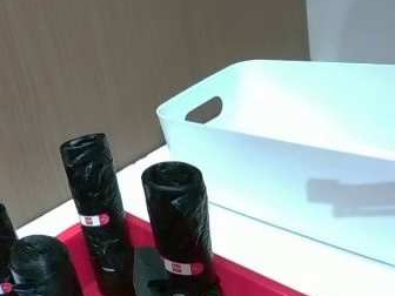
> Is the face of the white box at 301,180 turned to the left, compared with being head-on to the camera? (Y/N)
Y
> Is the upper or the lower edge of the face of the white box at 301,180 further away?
lower
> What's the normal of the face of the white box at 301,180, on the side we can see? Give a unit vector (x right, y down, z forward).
x=-0.61, y=0.51, z=-0.60
